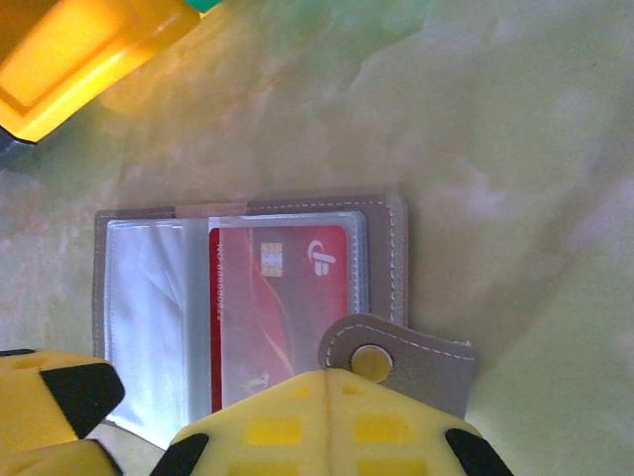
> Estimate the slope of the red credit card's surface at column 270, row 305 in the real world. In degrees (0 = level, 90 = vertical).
3°
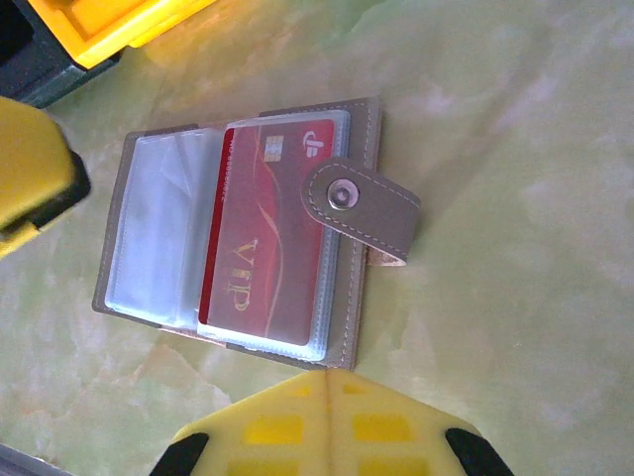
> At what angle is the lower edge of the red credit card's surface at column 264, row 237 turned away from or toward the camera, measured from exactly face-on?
toward by 10°
